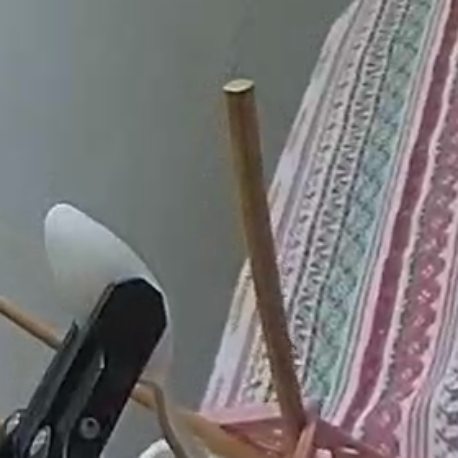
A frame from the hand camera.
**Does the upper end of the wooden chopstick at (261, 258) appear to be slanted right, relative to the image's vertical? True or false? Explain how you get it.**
Ends: upper (236, 77); lower (298, 437)
Result: False

